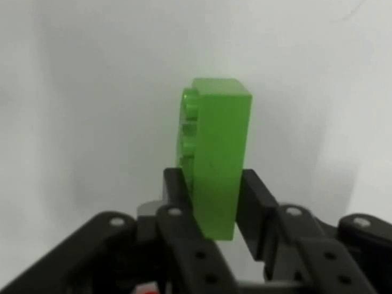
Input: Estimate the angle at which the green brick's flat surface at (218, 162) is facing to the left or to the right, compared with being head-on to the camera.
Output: to the right by 10 degrees
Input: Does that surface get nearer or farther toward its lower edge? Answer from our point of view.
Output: farther
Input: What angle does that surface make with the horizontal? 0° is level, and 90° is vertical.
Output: 3 degrees
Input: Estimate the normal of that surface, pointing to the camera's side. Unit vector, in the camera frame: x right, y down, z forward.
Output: (0.11, 0.32, -0.94)
